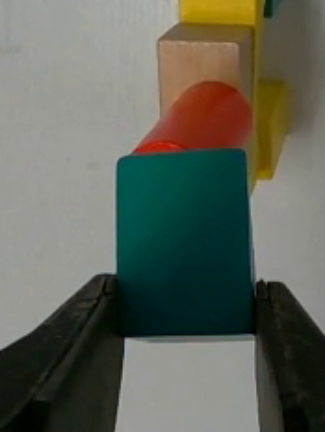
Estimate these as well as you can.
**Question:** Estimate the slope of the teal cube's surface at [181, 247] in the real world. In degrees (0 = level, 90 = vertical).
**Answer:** 30 deg.

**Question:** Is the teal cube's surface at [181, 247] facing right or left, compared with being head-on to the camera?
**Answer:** Left.

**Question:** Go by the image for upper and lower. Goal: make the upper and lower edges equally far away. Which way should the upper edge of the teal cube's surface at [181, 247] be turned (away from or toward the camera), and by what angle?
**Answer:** Turn it toward the camera by 1 deg.

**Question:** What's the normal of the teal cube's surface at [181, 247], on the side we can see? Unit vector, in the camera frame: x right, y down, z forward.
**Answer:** x=-0.20, y=-0.06, z=-0.98

